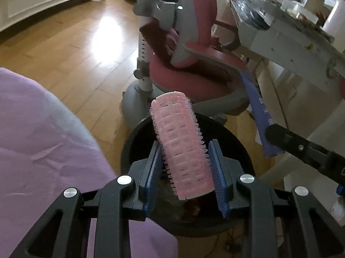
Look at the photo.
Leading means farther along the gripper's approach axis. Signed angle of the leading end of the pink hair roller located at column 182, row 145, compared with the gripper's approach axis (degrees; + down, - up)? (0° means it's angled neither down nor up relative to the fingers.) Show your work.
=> Ends: upper column 166, row 93; lower column 198, row 197
Axis, lower to upper (right, down, forward): x=-0.26, y=-0.91, z=0.31
Fingers: x=0.06, y=-0.41, z=0.91
Result: -48
